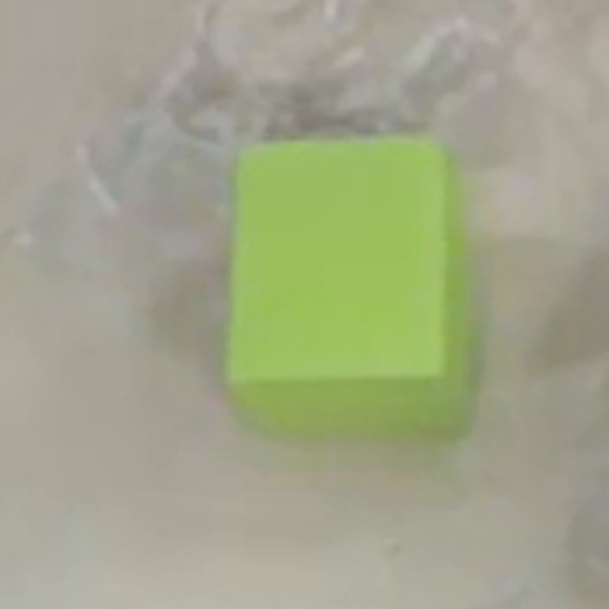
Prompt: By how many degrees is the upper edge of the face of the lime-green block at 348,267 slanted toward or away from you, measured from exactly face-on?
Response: 17° away

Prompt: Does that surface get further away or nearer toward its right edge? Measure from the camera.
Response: nearer

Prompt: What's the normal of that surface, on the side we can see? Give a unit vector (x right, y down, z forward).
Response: x=-0.16, y=-0.28, z=-0.95

